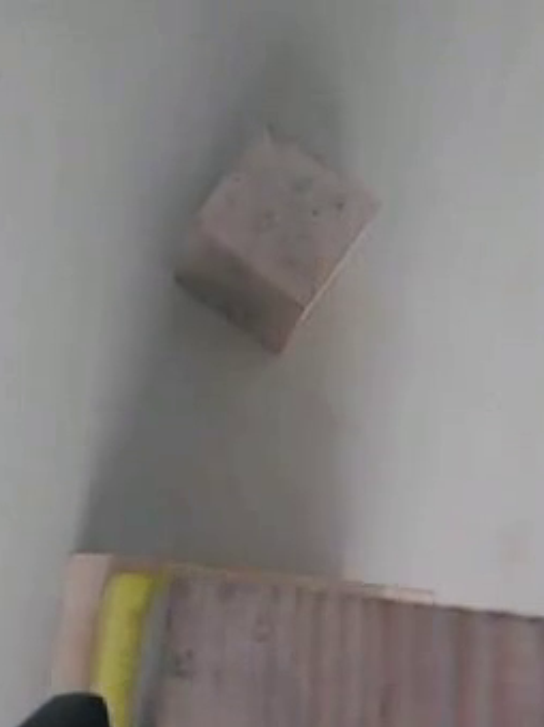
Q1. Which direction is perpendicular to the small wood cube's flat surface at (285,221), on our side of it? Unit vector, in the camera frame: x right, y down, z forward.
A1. (0.15, -0.29, -0.95)

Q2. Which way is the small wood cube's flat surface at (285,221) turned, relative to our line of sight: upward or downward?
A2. up

